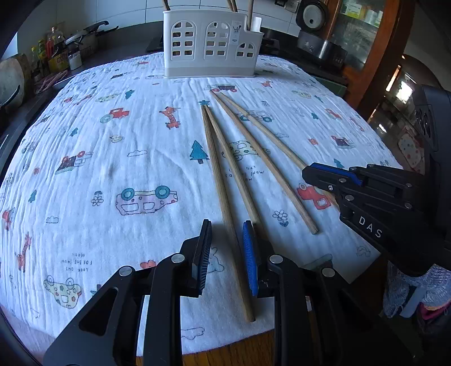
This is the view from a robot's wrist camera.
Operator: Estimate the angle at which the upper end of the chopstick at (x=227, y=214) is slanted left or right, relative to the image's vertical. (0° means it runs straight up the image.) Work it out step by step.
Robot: Ends: upper (x=202, y=105); lower (x=253, y=321)
Result: left by 13 degrees
